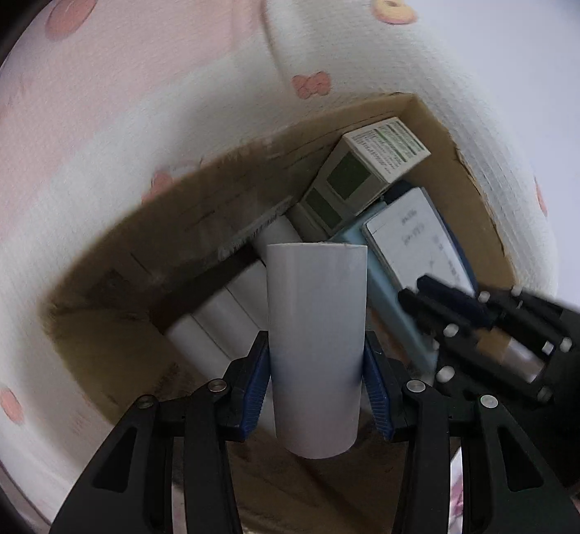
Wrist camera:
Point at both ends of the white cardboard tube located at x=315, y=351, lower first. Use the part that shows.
x=314, y=458 and x=317, y=243
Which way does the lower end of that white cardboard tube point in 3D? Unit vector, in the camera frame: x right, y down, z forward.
x=-0.03, y=1.00, z=-0.05
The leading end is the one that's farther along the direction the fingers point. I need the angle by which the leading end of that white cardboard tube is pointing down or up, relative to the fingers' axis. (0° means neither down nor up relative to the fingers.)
up by 73 degrees
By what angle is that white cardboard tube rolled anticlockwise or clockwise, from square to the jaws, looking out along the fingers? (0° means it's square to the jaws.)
clockwise by 1 degree
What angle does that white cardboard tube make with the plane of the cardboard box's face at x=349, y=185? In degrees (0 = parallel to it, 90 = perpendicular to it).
41 degrees
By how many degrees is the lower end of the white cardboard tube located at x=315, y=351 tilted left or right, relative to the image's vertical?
left by 1 degree
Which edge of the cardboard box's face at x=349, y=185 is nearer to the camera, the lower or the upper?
the upper edge
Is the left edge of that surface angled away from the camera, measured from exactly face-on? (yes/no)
yes
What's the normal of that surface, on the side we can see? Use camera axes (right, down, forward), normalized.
x=-0.64, y=0.62, z=-0.46
